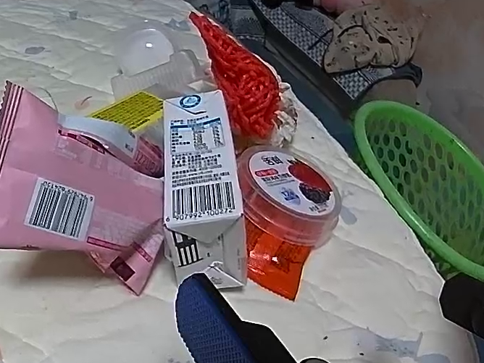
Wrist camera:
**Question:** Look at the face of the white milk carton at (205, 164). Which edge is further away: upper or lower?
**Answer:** the upper edge

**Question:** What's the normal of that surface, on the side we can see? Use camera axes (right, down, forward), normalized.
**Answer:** [-0.06, -0.71, -0.70]

